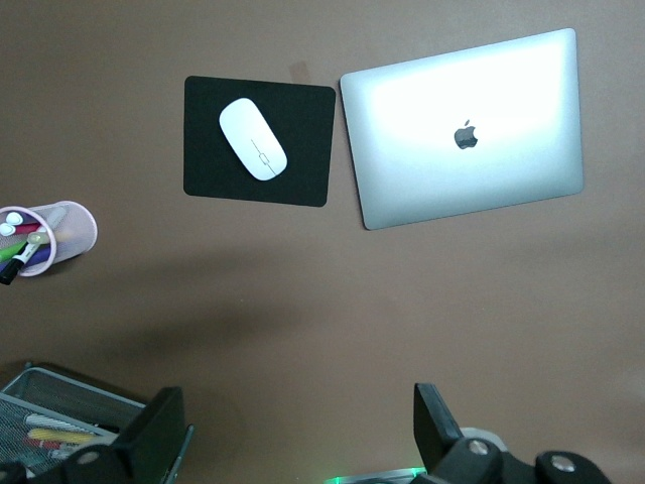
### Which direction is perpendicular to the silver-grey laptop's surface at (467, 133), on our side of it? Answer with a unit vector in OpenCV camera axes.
x=-0.04, y=0.20, z=-0.98

